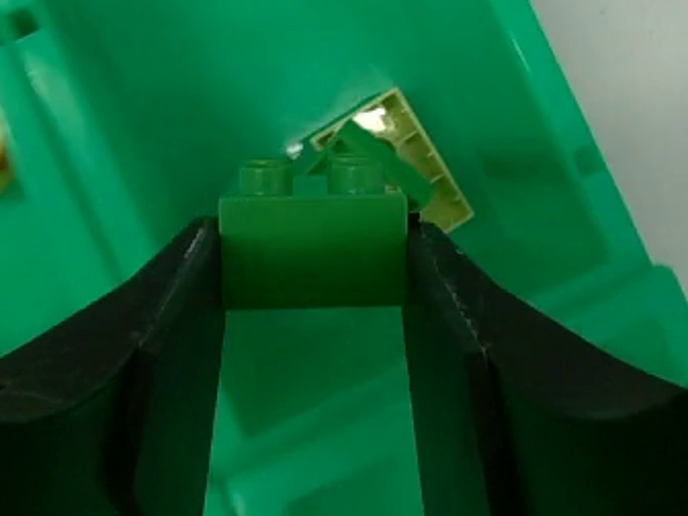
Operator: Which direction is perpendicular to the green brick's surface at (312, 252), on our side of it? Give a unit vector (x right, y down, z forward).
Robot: [0.09, 0.22, -0.97]
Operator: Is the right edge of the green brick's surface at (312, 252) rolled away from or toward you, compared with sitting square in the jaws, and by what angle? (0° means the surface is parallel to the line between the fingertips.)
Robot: away from me by 4°
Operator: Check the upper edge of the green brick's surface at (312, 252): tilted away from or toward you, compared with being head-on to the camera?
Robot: toward me
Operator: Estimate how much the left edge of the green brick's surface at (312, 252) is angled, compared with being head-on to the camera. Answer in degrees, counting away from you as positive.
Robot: -3
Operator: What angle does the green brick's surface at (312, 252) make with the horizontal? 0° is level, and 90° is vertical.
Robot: 7°
